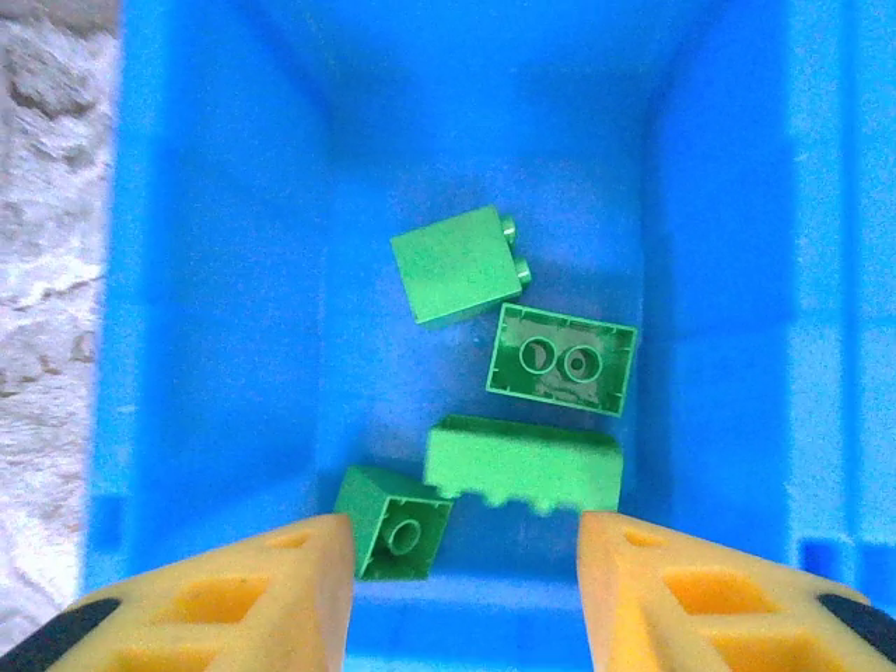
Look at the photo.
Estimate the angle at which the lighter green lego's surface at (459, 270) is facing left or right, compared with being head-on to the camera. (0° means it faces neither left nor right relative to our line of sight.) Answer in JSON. {"direction": "left", "degrees": 4}
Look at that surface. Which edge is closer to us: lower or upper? lower
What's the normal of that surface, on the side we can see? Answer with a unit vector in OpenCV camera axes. x=-0.09, y=-0.08, z=-0.99
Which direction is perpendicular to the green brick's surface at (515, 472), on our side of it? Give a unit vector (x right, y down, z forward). x=-0.17, y=-0.06, z=-0.98
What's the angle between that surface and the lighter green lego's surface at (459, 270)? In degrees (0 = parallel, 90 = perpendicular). 4 degrees
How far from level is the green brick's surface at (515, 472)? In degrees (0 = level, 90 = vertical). 2 degrees
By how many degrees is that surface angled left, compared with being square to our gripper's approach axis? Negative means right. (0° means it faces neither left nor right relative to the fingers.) 9
